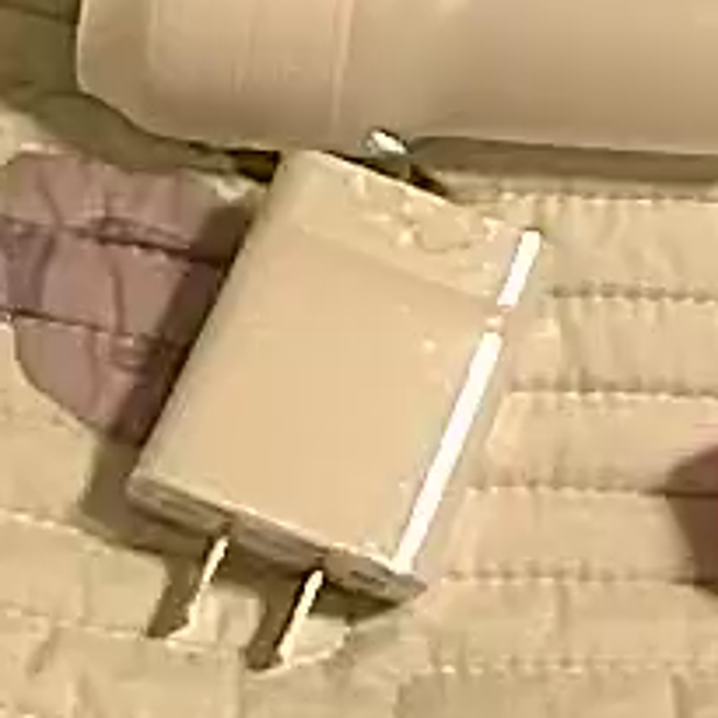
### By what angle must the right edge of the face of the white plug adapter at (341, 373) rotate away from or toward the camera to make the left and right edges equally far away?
turn it toward the camera by 9°

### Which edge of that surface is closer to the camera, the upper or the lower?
lower

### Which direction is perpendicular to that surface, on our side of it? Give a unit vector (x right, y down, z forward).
x=0.15, y=-0.23, z=-0.96

